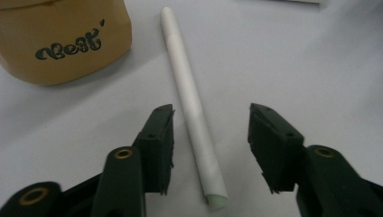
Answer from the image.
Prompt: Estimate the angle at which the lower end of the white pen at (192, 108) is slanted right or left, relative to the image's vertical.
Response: right by 16 degrees

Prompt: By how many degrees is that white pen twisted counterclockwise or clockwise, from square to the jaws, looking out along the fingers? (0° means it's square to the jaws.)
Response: counterclockwise by 19 degrees

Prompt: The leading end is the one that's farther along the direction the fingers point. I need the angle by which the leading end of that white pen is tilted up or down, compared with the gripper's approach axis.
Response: up by 51 degrees

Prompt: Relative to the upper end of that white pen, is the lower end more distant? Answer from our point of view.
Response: no

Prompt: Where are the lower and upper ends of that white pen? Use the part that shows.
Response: (220, 208) and (164, 7)

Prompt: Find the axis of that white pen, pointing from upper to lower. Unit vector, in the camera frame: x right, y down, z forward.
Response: (0.25, 0.91, -0.34)

